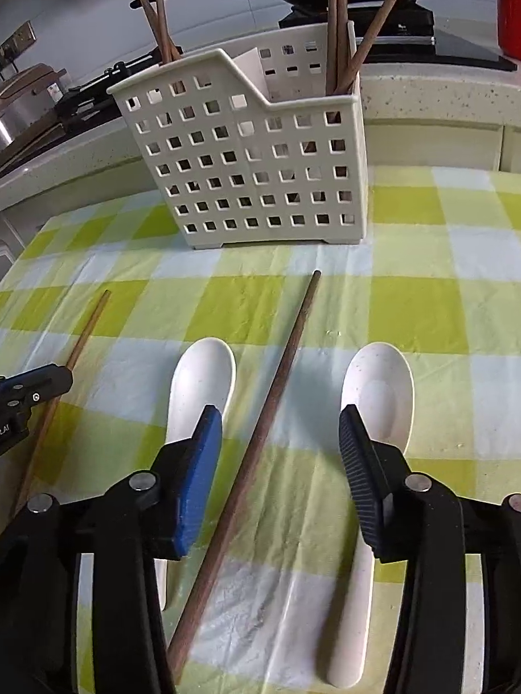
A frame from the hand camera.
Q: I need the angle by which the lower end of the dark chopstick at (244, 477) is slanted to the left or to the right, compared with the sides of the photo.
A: Left by 20°
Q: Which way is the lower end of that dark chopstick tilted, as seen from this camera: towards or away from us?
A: Towards
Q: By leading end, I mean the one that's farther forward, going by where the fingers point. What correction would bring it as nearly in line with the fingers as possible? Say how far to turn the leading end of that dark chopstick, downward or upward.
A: Turn it down by 40°
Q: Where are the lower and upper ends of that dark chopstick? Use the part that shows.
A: (168, 675) and (318, 270)
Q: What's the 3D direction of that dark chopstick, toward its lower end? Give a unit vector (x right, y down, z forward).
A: x=-0.33, y=0.81, z=-0.49
